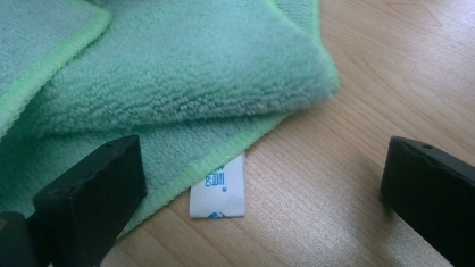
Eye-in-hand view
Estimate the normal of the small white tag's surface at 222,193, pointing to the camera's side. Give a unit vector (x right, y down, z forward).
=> (-0.03, -0.41, -0.91)
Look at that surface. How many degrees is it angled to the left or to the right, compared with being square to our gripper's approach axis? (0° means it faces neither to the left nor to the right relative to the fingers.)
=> 2° to the left.
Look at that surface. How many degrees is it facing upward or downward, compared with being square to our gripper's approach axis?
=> 43° upward.
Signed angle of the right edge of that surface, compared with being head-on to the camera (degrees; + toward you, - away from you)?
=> 5
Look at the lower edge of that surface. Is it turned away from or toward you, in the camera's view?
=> Toward me.
